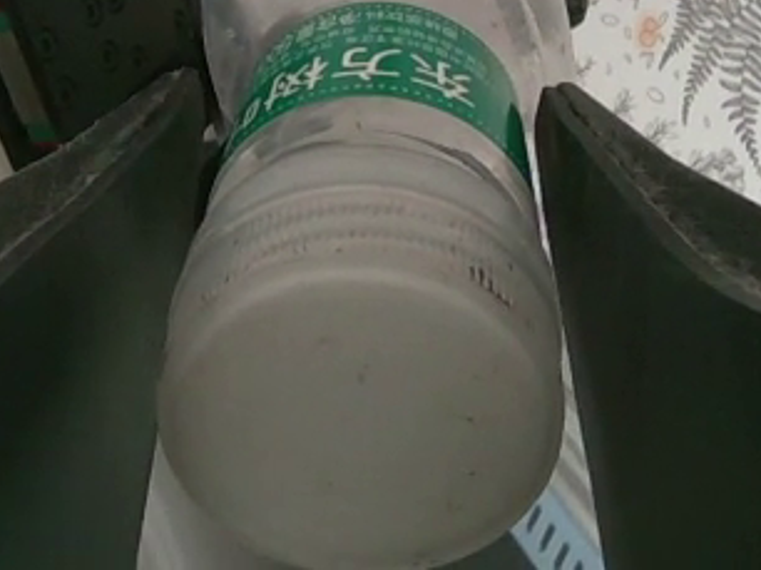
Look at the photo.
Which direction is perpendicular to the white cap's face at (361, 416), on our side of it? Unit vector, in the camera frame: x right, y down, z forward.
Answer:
x=-0.10, y=0.57, z=-0.81
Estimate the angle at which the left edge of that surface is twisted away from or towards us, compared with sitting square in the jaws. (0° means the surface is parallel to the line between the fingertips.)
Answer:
5° away
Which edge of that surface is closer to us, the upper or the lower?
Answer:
upper
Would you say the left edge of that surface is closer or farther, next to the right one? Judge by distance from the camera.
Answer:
farther
